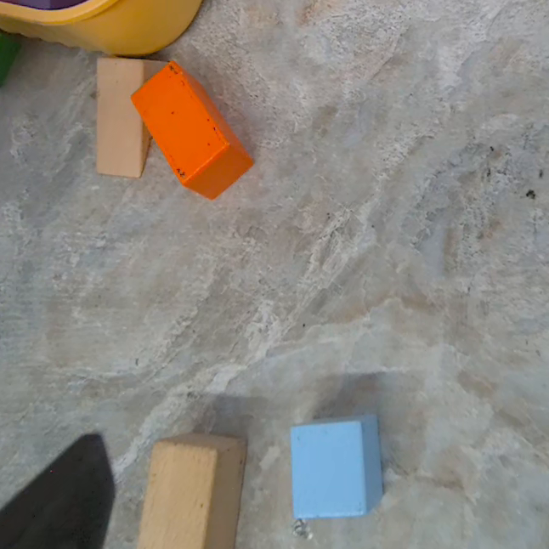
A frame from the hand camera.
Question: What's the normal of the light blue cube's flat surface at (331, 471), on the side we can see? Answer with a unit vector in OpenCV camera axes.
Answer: (-0.37, -0.13, -0.92)

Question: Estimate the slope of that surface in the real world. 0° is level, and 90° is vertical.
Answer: 0 degrees.

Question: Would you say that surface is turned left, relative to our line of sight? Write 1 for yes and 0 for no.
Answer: 1

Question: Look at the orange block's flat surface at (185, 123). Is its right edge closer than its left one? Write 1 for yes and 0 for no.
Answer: 1

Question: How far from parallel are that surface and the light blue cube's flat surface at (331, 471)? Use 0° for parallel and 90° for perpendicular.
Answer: 5 degrees.

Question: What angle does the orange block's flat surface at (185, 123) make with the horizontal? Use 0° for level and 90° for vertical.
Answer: 5 degrees.

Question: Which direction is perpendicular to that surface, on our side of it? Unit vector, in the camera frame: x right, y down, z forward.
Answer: (-0.37, -0.05, -0.93)

